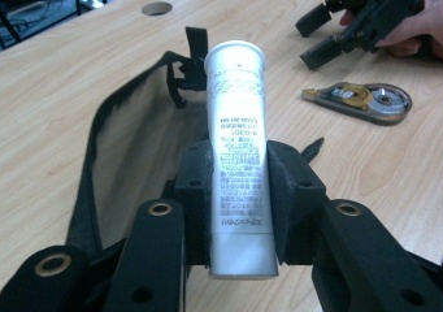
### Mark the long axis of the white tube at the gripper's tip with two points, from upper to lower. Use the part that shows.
(233, 40) and (245, 277)

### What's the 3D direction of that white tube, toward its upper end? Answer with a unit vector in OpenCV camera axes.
(-0.02, -0.92, 0.40)

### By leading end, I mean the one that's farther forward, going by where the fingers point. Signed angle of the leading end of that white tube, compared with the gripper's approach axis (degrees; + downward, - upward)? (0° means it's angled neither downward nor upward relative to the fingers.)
-49

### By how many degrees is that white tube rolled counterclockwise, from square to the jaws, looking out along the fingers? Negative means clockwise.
0

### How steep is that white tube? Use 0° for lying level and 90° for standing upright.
14 degrees

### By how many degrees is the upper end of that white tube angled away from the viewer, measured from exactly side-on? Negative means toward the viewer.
27

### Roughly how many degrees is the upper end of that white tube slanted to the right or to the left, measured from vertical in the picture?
3 degrees to the left

